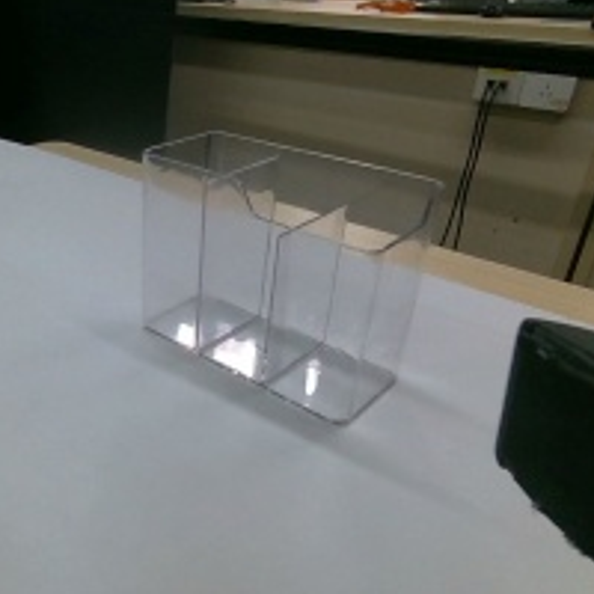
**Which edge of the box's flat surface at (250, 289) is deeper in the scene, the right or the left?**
left

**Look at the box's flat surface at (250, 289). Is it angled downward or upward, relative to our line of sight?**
down

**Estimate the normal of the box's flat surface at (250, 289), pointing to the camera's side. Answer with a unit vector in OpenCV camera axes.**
[-0.52, 0.36, -0.77]

